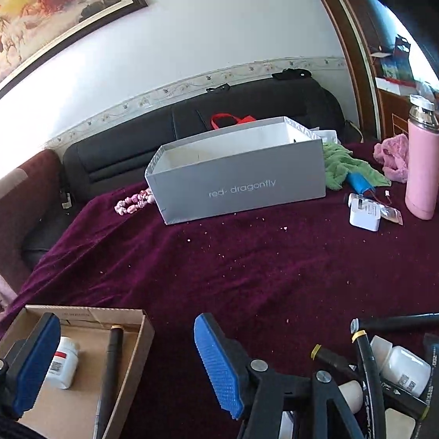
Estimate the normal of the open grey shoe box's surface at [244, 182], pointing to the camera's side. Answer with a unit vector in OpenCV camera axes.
(0.03, 0.56, -0.83)

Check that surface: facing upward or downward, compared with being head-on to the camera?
Down

